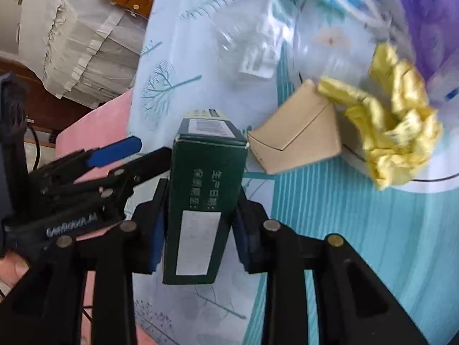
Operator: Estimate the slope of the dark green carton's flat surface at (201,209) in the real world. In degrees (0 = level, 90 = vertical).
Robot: 55°
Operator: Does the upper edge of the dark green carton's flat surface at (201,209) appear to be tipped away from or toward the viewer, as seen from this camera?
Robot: toward
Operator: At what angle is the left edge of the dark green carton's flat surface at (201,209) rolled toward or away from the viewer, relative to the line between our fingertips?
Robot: toward by 3°
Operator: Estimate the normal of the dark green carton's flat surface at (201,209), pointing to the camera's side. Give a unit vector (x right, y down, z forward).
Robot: (0.19, 0.41, -0.89)
